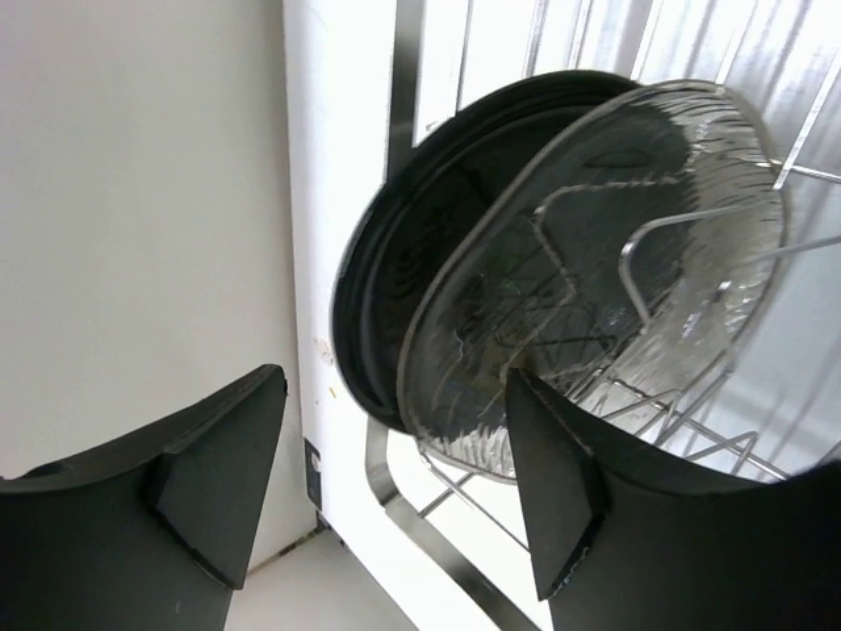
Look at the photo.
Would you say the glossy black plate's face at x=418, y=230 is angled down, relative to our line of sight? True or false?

true

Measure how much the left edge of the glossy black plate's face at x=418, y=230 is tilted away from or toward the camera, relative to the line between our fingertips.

toward by 21°

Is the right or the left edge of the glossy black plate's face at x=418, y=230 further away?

right

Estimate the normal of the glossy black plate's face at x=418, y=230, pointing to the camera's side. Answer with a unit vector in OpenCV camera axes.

x=0.37, y=0.54, z=-0.76

